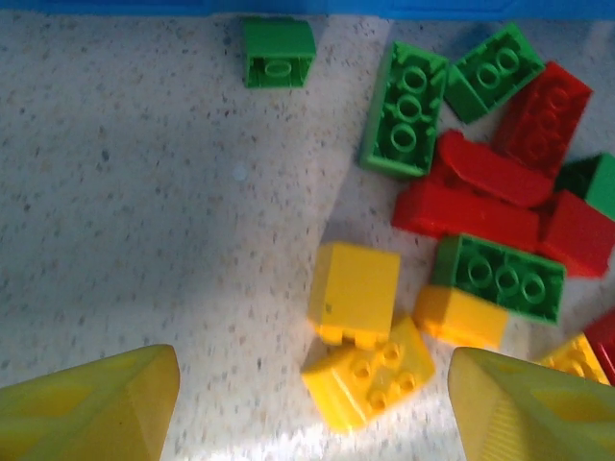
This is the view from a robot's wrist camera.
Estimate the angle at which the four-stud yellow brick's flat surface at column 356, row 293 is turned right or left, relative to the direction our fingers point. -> Right by 13°.
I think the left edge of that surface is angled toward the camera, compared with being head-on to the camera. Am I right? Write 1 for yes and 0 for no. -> 1
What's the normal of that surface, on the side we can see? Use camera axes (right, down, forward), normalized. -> [0.18, -0.10, -0.98]
